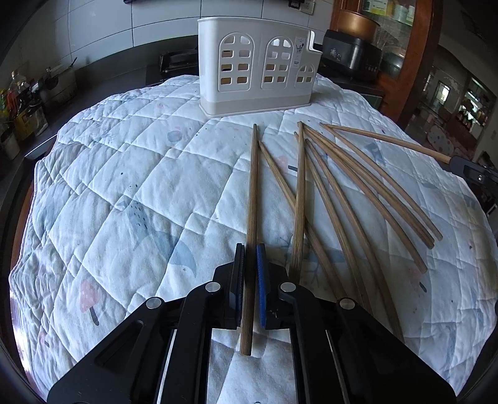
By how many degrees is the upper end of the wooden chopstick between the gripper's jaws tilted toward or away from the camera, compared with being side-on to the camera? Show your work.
Ends: upper (255, 123); lower (246, 355)
Axis, lower to upper (right, down, forward): (0.04, -0.79, 0.61)
Result: 40 deg away.
